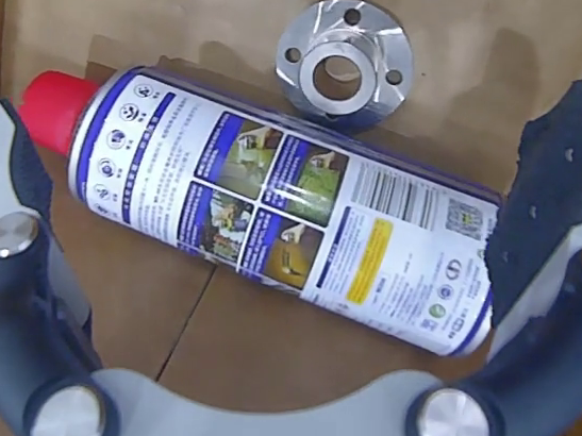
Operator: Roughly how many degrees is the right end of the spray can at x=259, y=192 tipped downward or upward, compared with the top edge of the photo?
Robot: 23 degrees downward.
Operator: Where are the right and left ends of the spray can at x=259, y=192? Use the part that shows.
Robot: x=500, y=290 and x=24, y=92
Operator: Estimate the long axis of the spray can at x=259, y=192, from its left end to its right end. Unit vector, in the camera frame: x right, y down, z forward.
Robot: [0.93, 0.38, -0.02]
